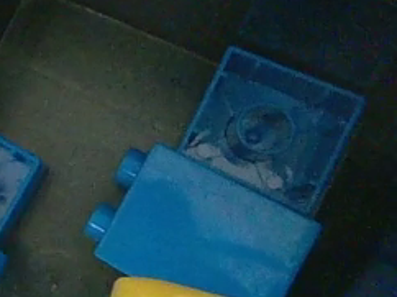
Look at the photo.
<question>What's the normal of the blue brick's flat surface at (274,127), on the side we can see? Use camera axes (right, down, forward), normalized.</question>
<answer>(-0.06, 0.02, -1.00)</answer>
